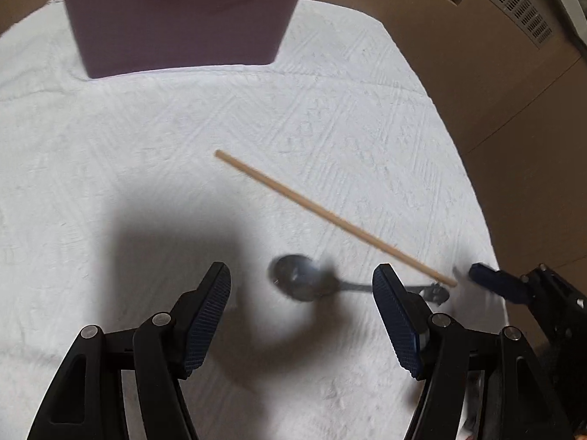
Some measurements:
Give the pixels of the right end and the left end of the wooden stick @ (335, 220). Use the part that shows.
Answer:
(455, 286) and (215, 152)
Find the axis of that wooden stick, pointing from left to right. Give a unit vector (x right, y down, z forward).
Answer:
[0.87, 0.48, 0.10]
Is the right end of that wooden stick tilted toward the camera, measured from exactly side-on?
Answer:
no
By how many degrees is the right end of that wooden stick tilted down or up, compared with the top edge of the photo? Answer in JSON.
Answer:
{"direction": "down", "degrees": 29}
